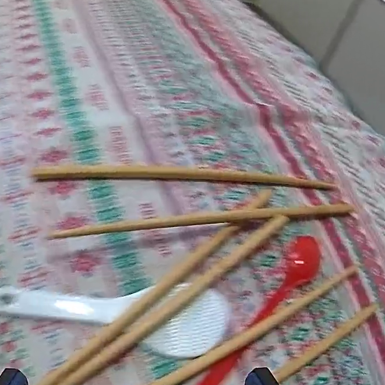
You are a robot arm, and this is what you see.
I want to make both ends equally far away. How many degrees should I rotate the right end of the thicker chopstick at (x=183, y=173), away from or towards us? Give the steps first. Ends: right (x=335, y=187); left (x=31, y=174)
Axis, left to right (right, down, forward): x=0.96, y=0.03, z=0.29
Result: Turn it 19 degrees towards us
